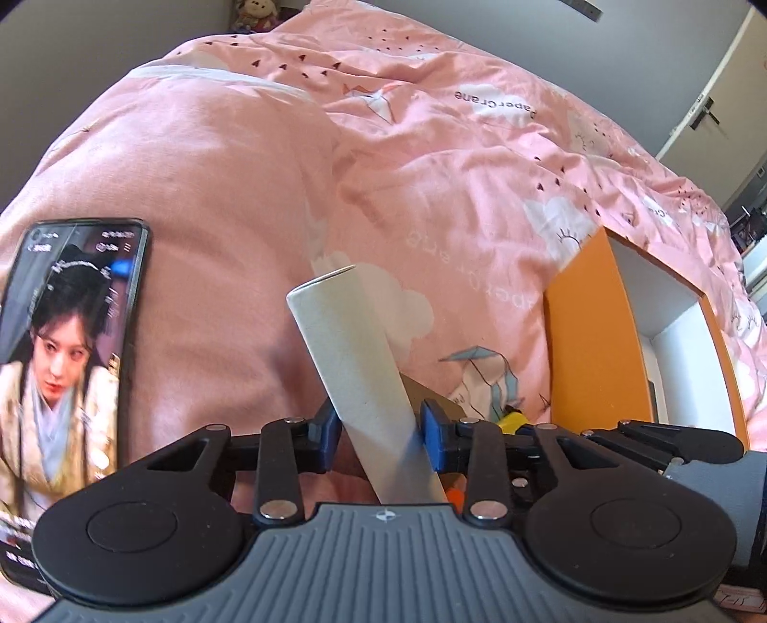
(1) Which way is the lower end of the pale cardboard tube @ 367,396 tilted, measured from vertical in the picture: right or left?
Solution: right
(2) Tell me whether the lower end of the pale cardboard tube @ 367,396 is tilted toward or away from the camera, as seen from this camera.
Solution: away from the camera
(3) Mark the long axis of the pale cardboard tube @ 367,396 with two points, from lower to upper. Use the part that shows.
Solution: 418,512 and 318,277
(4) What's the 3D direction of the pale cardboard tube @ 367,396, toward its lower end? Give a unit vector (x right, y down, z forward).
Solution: (0.36, 0.93, 0.08)
